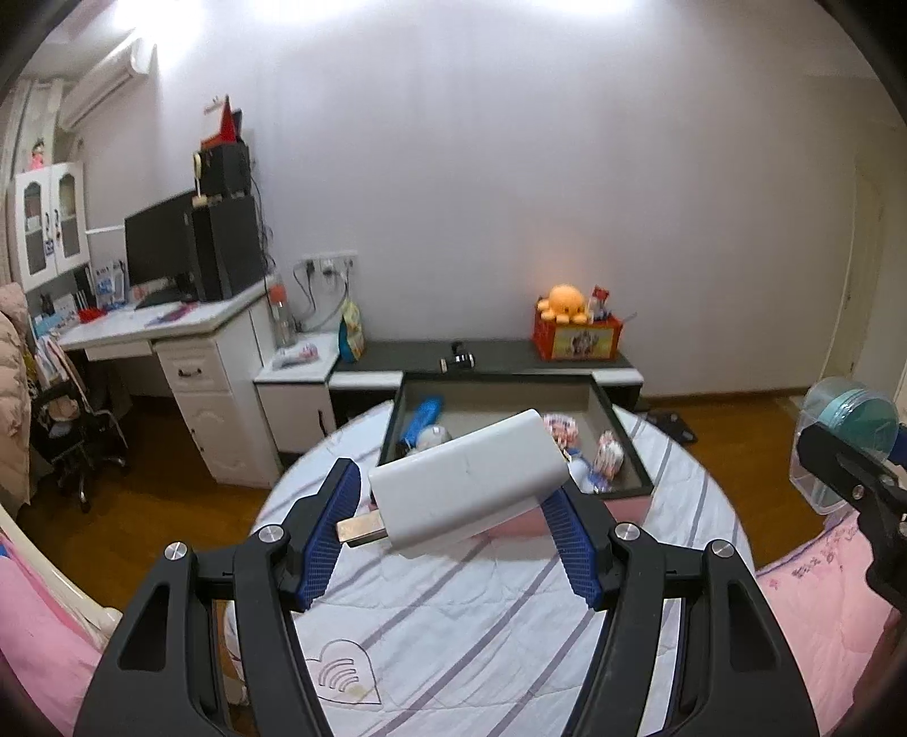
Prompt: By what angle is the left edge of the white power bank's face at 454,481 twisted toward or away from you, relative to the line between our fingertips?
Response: Away by 2 deg

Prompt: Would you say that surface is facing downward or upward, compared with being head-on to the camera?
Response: Up

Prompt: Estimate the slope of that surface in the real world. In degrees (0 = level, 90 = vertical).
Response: 30 deg

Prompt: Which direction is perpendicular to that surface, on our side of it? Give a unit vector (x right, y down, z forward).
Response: [-0.01, -0.53, -0.85]

